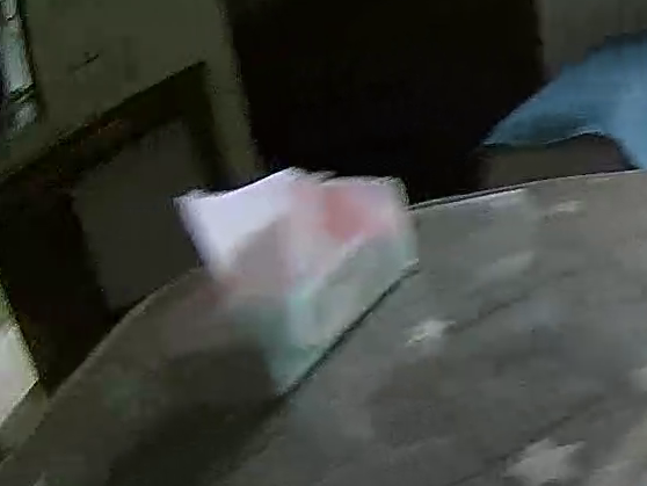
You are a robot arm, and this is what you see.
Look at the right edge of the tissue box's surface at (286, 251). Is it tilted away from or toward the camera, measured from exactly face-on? away
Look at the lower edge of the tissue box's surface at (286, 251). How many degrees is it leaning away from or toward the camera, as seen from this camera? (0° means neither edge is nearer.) toward by 39°
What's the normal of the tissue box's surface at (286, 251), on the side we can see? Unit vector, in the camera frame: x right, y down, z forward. x=0.38, y=-0.59, z=-0.71
